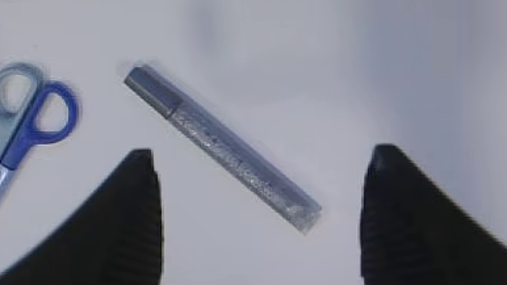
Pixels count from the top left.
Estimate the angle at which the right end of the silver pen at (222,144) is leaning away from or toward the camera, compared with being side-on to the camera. 0°
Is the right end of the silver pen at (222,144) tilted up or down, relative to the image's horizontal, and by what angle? 40° down
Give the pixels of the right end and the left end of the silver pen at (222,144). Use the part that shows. (315,222) and (132,69)
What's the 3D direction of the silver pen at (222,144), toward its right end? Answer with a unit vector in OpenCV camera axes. [0.77, 0.63, 0.03]
